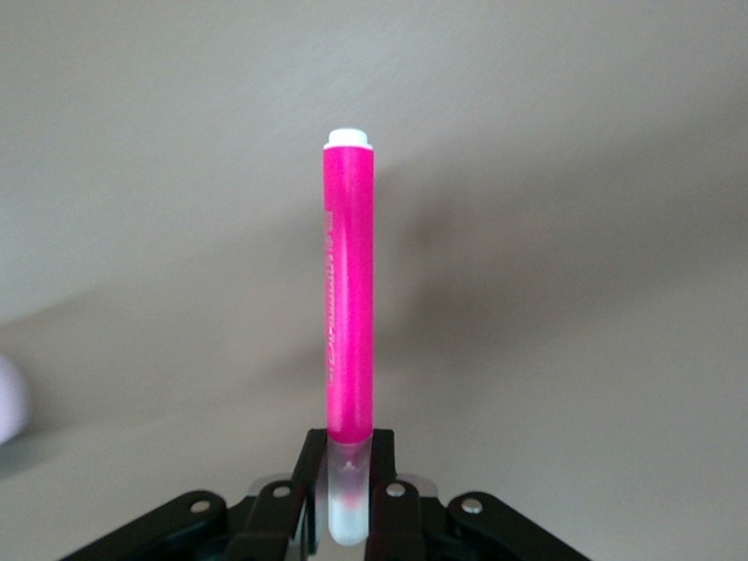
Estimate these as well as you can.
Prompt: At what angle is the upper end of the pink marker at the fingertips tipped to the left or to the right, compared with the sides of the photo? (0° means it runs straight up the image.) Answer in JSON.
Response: {"direction": "none", "degrees": 0}

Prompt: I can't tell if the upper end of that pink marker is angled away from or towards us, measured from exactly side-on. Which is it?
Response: towards

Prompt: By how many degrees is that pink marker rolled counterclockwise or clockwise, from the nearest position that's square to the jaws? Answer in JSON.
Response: {"direction": "CW", "degrees": 2}

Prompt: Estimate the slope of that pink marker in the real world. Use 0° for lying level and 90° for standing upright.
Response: 6 degrees

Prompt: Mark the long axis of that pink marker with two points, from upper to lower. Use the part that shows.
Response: [349, 129] and [349, 544]

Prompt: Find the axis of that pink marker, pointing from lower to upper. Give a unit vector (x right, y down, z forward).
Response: [0.01, -0.98, -0.22]

